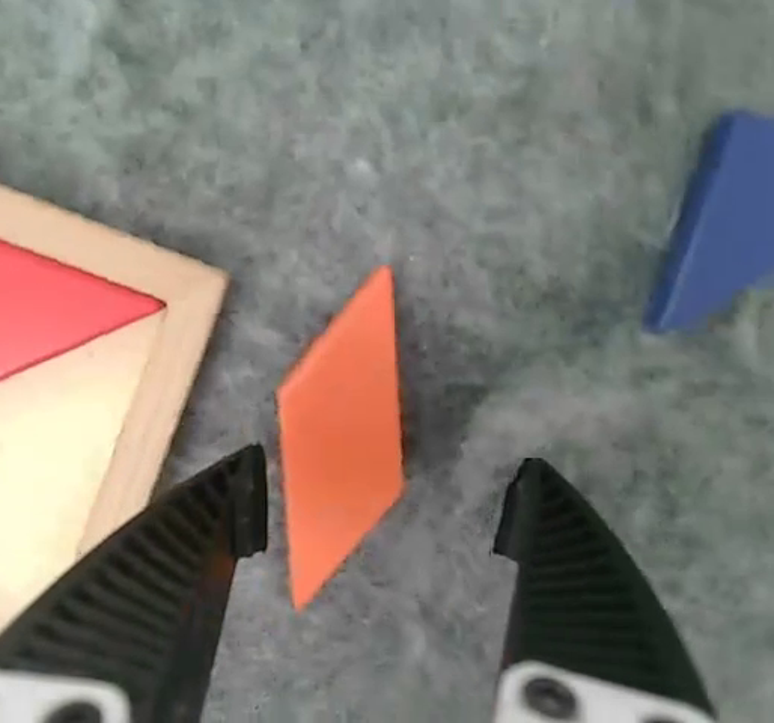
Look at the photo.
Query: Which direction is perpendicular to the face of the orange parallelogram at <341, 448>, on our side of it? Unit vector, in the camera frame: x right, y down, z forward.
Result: (0.33, 0.13, -0.94)
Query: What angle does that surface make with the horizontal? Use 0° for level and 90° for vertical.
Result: 8°
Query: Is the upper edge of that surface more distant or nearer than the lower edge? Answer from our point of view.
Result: nearer
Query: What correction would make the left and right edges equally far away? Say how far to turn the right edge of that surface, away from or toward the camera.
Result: turn it 16° toward the camera
